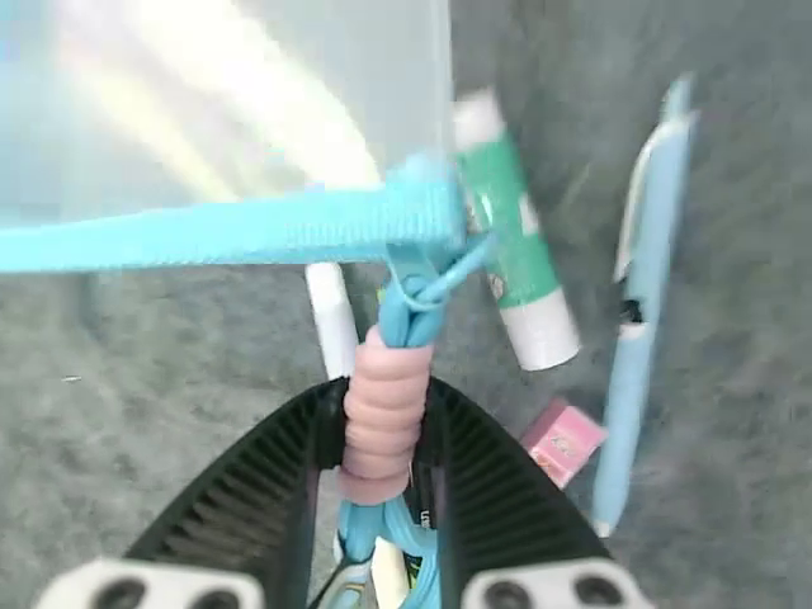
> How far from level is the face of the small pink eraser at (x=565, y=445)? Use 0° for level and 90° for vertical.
6°
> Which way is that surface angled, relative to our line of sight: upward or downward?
down
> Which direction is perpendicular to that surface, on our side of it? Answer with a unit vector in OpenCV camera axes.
[-0.06, 0.09, -0.99]
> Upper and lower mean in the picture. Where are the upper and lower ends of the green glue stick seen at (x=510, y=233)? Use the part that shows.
(x=470, y=92) and (x=549, y=368)
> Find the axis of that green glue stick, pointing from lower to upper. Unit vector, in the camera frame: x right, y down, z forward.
[-0.32, -0.92, -0.22]
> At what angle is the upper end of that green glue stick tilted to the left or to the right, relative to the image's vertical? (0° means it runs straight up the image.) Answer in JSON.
{"direction": "left", "degrees": 16}
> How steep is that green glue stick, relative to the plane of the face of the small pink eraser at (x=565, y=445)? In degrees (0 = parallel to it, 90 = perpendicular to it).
9°
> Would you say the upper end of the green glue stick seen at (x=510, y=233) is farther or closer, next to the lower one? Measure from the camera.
closer
